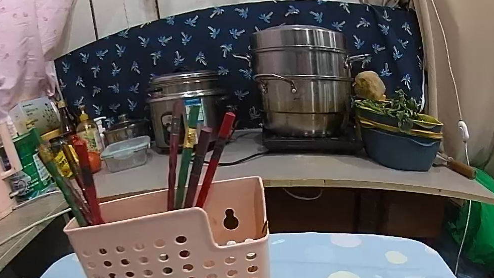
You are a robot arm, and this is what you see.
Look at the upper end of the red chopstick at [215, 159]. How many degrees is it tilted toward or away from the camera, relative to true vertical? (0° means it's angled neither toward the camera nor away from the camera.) toward the camera by 5°
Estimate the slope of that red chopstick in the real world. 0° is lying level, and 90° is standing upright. 63°
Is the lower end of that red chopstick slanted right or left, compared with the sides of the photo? left
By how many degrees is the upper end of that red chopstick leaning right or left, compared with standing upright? right by 27°
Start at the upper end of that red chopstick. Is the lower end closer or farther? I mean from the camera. farther
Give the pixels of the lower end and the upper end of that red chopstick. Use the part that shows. [198, 206] and [232, 112]
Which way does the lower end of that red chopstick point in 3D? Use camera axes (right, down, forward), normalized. [-0.36, 0.92, 0.19]
